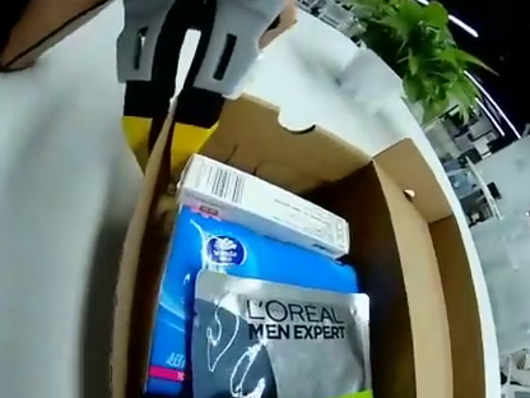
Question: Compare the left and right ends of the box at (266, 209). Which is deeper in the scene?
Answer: right

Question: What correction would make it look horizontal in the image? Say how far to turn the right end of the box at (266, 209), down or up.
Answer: turn it 23 deg up

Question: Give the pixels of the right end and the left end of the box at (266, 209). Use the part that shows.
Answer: (350, 247) and (181, 176)

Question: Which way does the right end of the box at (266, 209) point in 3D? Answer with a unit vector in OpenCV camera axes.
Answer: [0.86, 0.38, 0.34]

